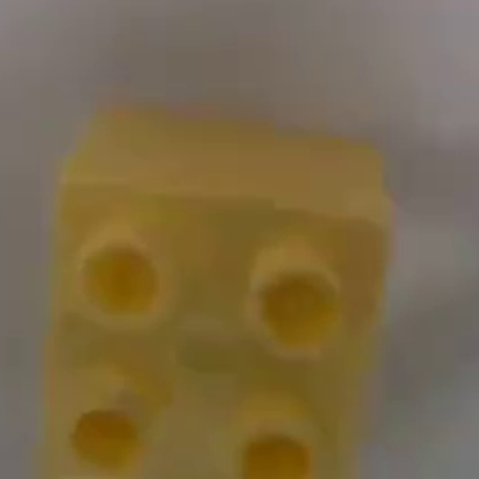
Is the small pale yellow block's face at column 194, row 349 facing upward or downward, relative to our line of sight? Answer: Down.
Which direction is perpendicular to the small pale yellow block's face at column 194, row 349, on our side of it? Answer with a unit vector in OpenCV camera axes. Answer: [-0.03, 0.44, -0.90]
